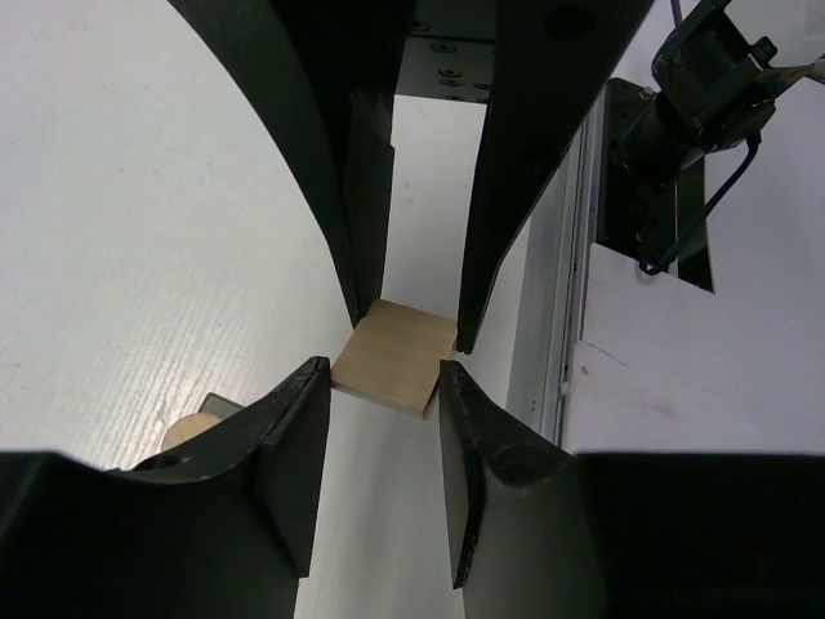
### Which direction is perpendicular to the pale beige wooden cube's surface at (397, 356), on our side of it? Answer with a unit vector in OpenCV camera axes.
[-0.01, -0.61, -0.80]

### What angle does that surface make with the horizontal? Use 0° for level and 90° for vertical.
21 deg

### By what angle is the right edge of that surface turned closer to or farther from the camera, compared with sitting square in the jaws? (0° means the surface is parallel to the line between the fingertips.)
1 deg closer to the camera

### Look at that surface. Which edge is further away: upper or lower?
the upper edge

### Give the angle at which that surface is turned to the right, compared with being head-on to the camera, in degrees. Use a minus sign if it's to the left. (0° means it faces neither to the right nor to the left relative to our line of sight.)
-2

